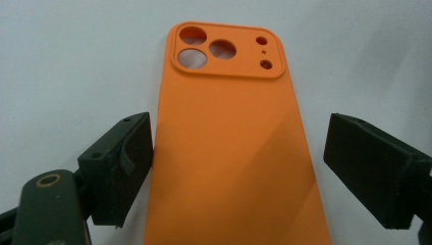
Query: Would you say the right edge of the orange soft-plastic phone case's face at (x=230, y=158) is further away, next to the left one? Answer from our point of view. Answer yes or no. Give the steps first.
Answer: Normal (right, down, forward): x=0.11, y=-0.46, z=-0.88
Result: Yes
